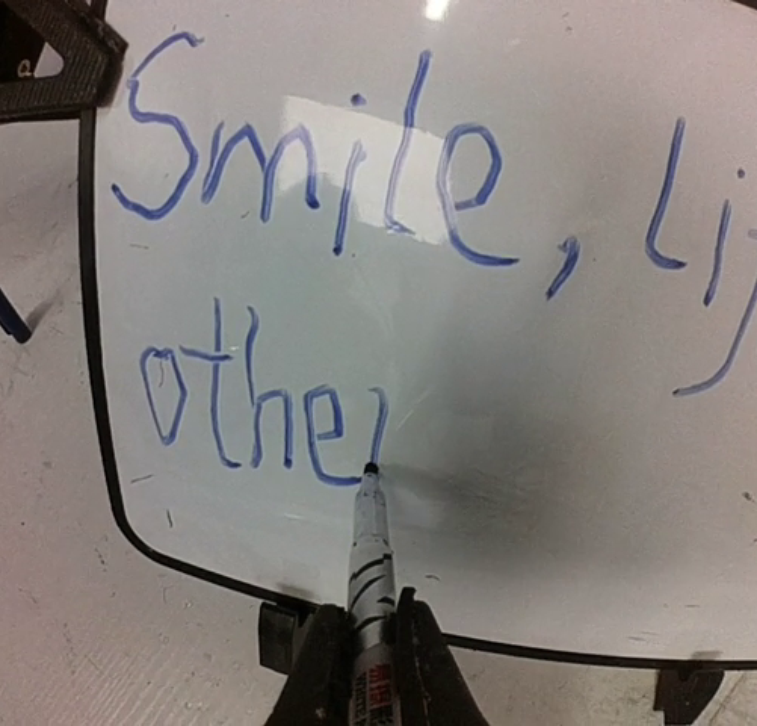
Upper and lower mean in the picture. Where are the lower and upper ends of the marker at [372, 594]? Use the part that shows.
[372, 725] and [371, 463]

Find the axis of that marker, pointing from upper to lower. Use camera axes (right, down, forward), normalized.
(0.01, 0.30, -0.95)

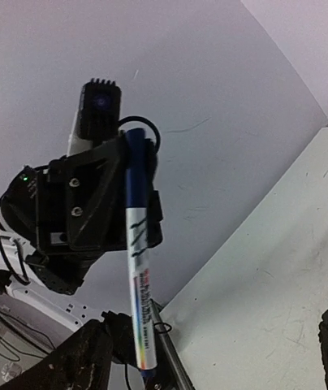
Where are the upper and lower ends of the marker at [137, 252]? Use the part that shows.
[137, 128] and [147, 376]

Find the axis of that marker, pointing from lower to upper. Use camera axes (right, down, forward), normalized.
(-0.02, -0.99, 0.17)

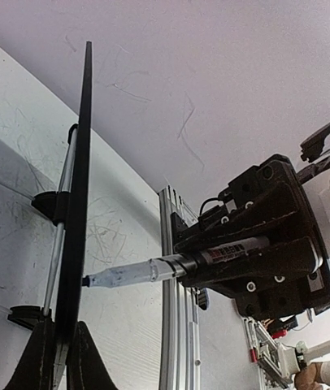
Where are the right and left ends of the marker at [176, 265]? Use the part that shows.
[268, 239] and [82, 283]

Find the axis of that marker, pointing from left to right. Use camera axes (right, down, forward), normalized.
(0.80, -0.05, 0.60)

